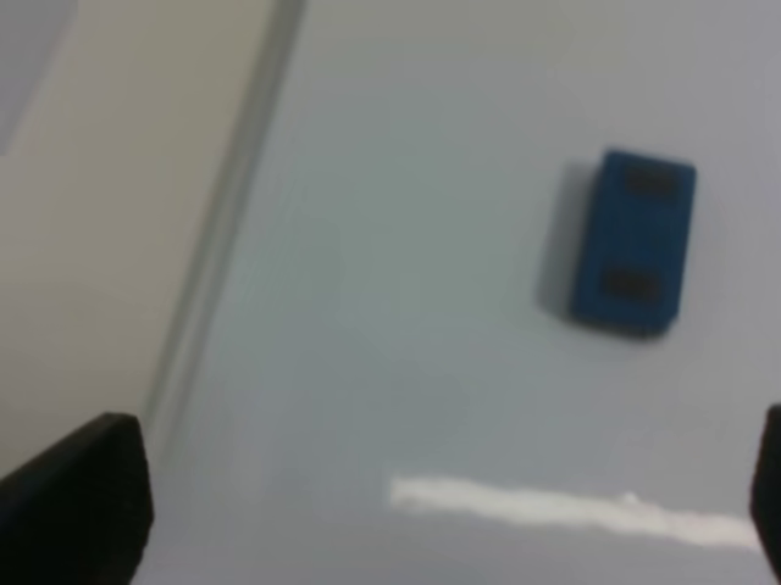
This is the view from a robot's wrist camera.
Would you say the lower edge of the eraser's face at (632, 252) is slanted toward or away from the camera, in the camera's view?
Toward.
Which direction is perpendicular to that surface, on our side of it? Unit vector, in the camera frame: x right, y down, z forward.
[-0.09, -0.32, -0.94]
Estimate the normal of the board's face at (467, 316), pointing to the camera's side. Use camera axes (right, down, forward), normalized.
[-0.04, -0.34, -0.94]
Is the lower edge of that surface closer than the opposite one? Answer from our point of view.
Yes.
